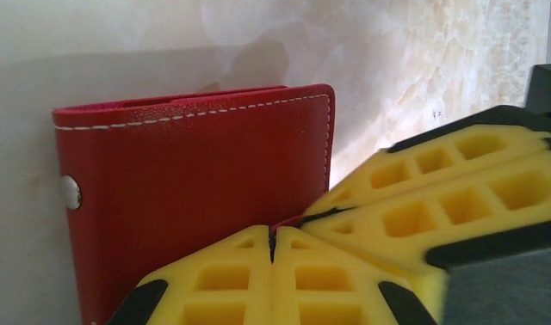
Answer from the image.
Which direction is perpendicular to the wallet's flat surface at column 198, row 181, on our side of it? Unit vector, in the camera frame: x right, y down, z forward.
x=0.67, y=0.27, z=-0.69
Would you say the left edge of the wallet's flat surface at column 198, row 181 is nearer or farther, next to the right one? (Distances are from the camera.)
Nearer.
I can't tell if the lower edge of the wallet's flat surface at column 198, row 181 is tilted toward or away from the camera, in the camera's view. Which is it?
Away.
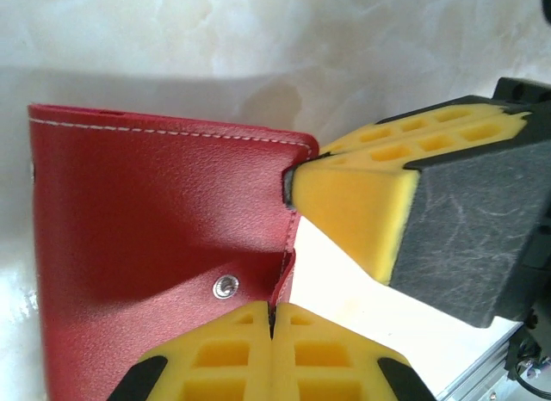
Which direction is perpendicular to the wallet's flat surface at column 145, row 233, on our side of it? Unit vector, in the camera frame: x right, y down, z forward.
x=0.43, y=0.35, z=-0.83
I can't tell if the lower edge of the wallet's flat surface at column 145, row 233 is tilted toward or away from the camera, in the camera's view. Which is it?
Away.
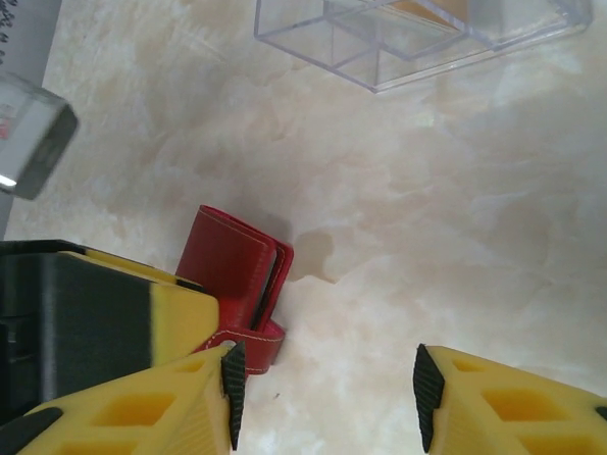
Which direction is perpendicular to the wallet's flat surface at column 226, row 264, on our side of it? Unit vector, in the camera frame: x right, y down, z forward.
x=-0.63, y=-0.22, z=-0.74
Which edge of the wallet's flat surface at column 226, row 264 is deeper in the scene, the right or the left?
Left.
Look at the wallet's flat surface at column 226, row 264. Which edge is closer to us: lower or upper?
Lower.
